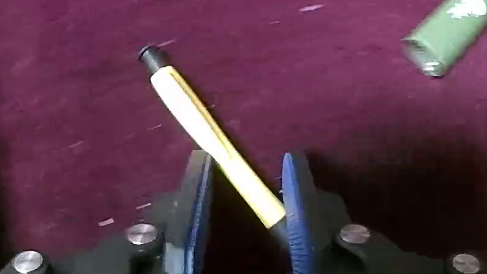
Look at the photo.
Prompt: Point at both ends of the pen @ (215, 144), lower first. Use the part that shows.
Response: (293, 236) and (141, 49)

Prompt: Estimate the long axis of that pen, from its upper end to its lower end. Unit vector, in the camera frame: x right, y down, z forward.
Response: x=0.63, y=0.76, z=-0.18

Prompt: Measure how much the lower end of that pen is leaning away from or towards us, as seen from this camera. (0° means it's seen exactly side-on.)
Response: 14° towards.

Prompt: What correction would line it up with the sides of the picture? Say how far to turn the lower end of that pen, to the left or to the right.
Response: Turn it 39° left.

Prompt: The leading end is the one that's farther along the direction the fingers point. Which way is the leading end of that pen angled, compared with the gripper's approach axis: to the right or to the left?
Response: Left.

